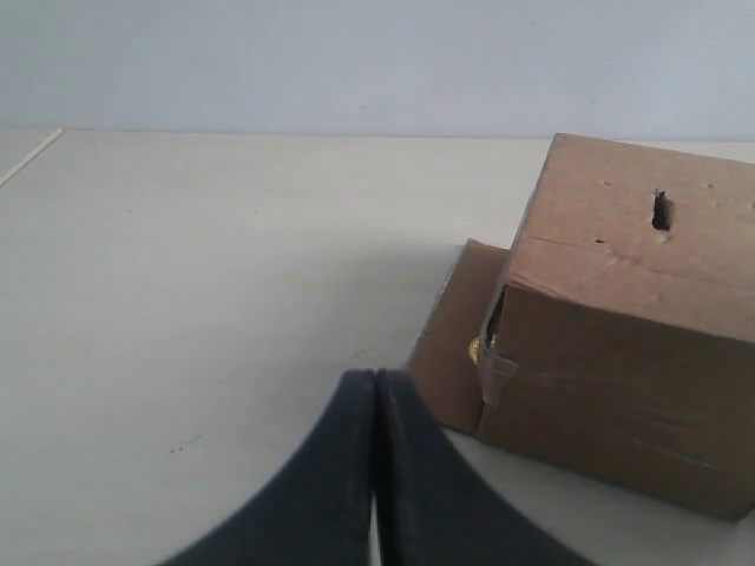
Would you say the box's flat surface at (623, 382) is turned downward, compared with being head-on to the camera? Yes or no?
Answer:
Yes.
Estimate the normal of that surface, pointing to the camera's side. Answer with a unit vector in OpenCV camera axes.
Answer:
[-0.36, 0.54, -0.76]
